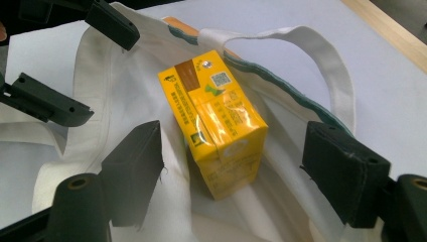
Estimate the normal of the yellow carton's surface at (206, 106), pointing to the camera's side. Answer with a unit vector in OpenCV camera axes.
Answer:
[-0.11, -0.46, -0.88]
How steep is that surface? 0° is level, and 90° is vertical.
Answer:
7°
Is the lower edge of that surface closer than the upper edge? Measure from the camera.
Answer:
yep
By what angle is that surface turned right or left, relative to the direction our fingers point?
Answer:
left by 10°
